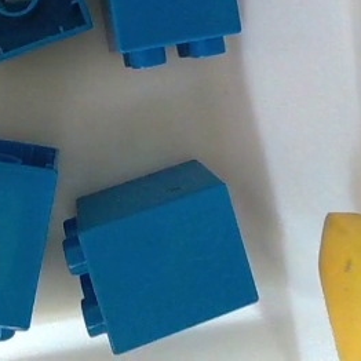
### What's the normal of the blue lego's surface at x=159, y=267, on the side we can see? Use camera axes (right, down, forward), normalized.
(0.20, 0.21, -0.96)

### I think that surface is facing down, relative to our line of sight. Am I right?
Yes

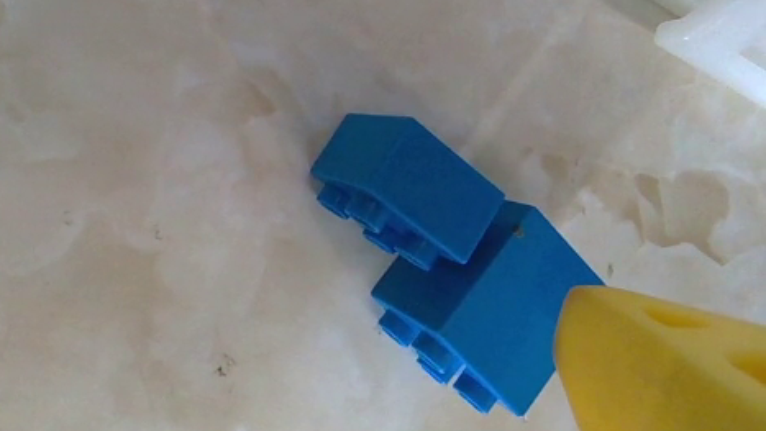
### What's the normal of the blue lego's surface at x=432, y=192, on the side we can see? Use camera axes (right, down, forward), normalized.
(0.47, 0.15, -0.87)

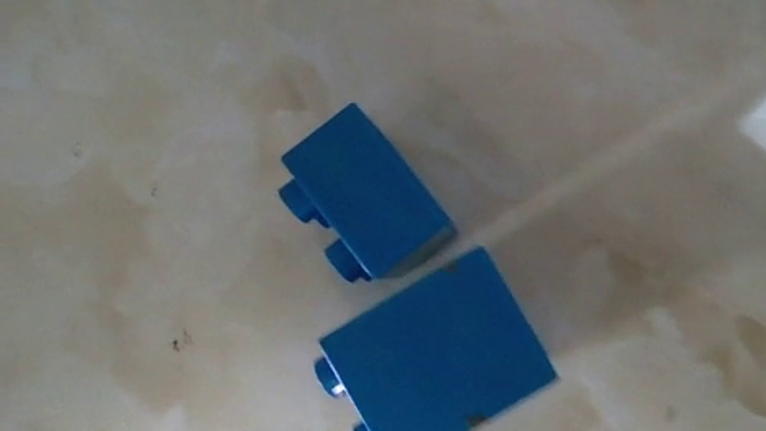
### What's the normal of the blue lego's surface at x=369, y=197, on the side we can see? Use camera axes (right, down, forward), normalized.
(-0.20, -0.10, -0.98)

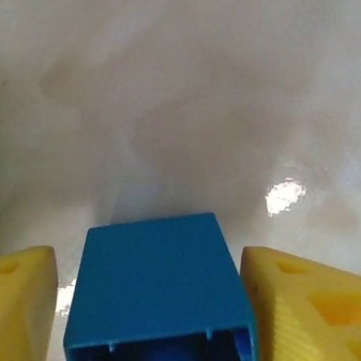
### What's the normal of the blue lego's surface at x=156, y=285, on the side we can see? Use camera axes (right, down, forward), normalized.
(-0.11, -0.93, -0.36)

